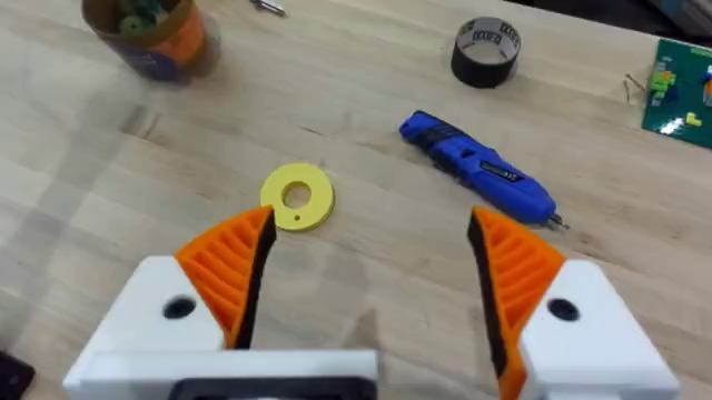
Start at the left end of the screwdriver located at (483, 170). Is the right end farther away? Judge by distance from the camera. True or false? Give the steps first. Ends: right (566, 230); left (407, 116)
Axis, left to right (right, down, forward): (0.71, 0.61, -0.34)
Result: false
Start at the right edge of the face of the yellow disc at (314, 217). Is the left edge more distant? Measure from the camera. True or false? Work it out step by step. Normal (right, down, forward): (-0.07, -0.38, -0.92)
Result: true
